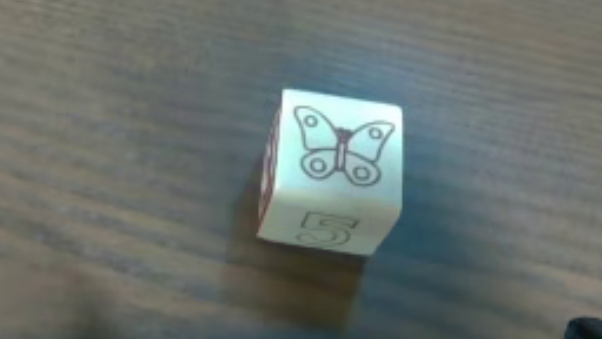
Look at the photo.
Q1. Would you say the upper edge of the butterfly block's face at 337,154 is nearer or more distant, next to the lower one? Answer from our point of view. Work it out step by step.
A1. Normal (right, down, forward): x=0.17, y=-0.41, z=-0.90
Result: More distant

